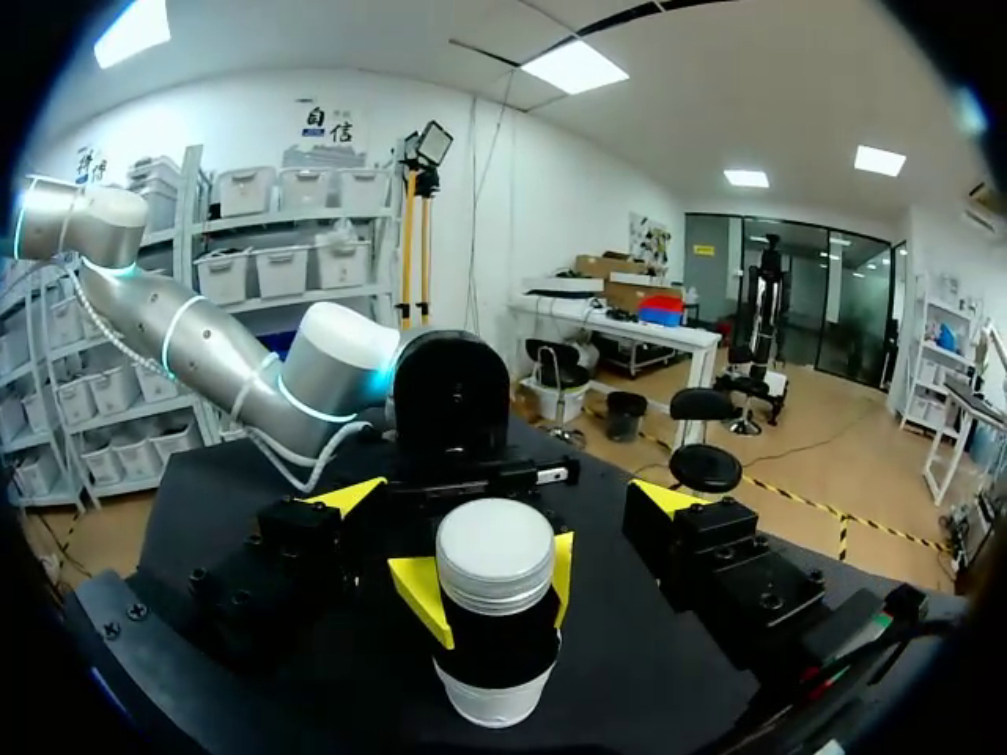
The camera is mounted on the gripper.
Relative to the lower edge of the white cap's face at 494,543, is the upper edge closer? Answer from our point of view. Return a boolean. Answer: False
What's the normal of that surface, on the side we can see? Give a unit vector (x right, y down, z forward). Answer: (0.01, -0.90, -0.44)
